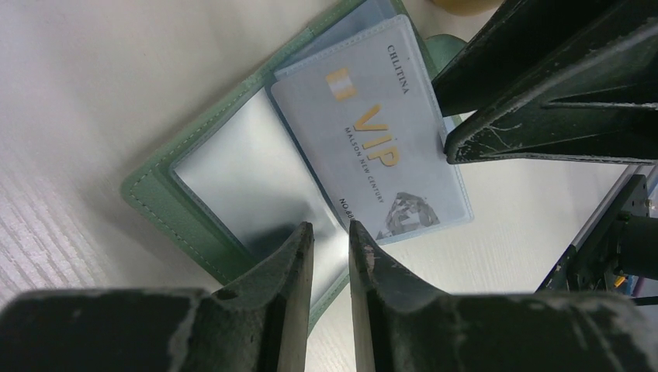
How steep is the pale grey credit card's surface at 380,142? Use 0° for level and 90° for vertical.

46 deg

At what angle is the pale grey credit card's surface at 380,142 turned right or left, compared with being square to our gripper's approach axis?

9 deg left

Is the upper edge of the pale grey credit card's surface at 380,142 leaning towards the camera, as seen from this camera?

yes

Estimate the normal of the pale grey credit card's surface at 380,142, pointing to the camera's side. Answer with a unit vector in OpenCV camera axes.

(-0.15, 0.44, -0.88)

